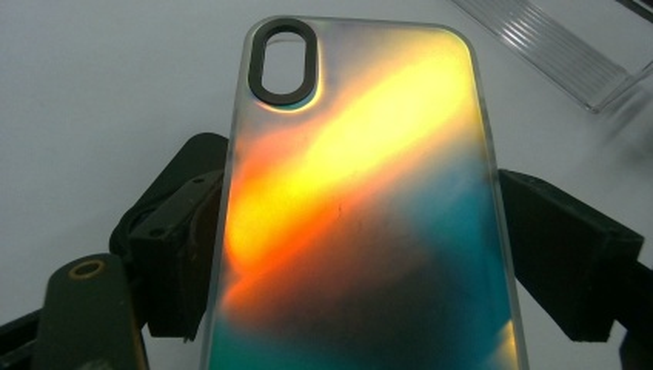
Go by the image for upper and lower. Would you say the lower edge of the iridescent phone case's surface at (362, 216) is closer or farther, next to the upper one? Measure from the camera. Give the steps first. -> Normal (right, down, forward): x=0.02, y=-0.25, z=-0.97
Result: Closer
